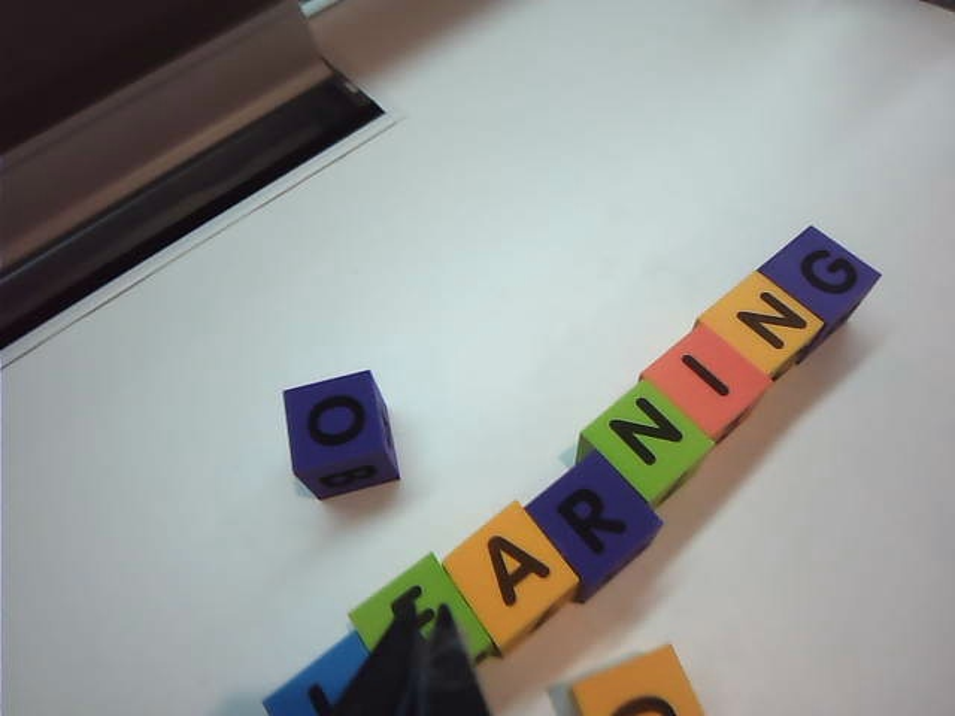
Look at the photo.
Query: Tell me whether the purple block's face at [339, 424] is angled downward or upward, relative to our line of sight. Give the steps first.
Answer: Normal (right, down, forward): [-0.11, -0.42, -0.90]
Result: Up
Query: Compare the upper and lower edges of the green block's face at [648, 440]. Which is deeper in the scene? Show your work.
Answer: Normal (right, down, forward): [-0.13, -0.42, -0.90]
Result: Upper
